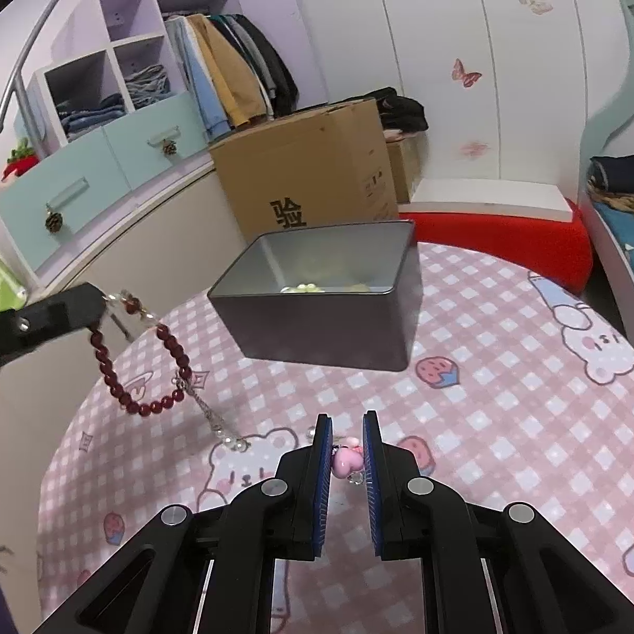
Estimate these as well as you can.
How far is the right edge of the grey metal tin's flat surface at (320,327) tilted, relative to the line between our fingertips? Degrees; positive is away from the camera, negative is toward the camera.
-16
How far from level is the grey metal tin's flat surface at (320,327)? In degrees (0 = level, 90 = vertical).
90°
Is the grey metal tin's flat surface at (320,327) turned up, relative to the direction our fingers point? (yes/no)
no
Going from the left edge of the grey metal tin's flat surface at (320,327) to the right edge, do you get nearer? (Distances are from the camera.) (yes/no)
yes
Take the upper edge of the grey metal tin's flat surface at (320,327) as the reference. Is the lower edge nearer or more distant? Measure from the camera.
more distant
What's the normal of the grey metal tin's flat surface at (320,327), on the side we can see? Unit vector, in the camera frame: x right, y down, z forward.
[-0.33, 0.68, -0.65]
